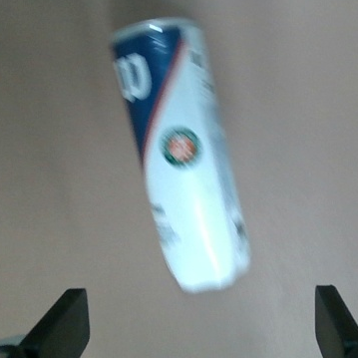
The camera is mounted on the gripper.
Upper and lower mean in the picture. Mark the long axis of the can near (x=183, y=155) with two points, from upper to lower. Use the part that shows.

(x=148, y=20) and (x=218, y=289)

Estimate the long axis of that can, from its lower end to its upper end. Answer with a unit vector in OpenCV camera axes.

x=-0.25, y=-0.95, z=-0.17

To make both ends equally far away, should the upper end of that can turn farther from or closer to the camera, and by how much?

Turn it 7 degrees farther from the camera

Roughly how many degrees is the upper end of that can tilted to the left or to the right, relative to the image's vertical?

15 degrees left

